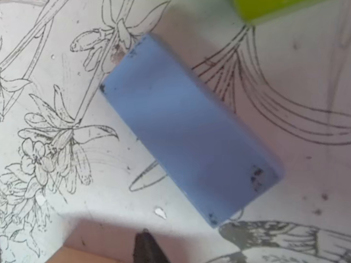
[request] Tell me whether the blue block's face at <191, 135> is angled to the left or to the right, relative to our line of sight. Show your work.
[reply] Normal (right, down, forward): [-0.22, 0.20, -0.95]
Result: To the left.
